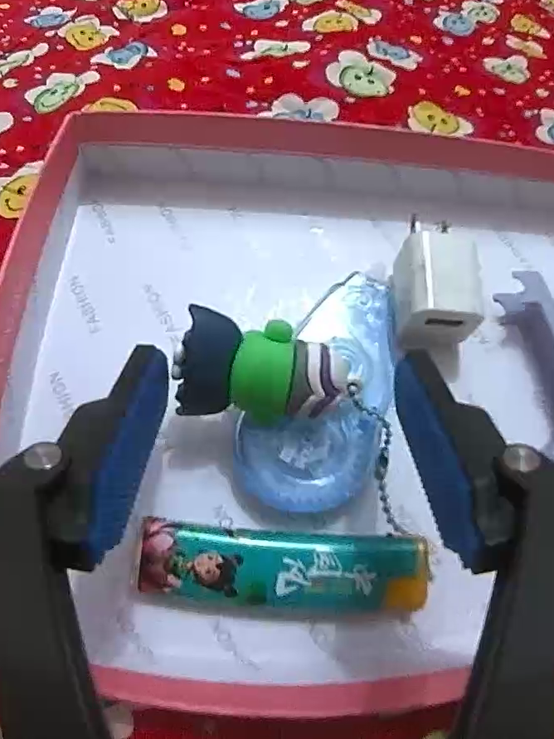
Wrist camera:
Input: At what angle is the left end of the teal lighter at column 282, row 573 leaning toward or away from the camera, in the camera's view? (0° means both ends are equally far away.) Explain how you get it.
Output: Ends: left column 137, row 551; right column 428, row 577
Axis, right to left (right, down, forward): x=-0.99, y=-0.14, z=-0.05
Result: 7° toward.
